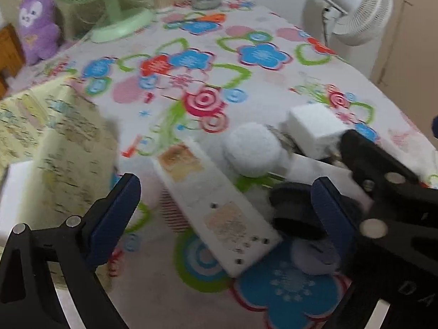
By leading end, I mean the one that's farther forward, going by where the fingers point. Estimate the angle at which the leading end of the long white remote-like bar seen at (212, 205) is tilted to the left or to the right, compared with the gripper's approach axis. to the left by 39°
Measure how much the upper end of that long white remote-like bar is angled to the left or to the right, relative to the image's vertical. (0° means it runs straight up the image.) to the left by 38°
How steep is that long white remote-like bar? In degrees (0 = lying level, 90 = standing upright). 1°
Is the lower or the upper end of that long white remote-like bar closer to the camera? the lower end
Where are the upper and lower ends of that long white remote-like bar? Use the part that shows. (169, 147) and (258, 260)
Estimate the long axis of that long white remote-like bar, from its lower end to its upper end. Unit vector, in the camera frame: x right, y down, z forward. [-0.58, -0.68, 0.45]
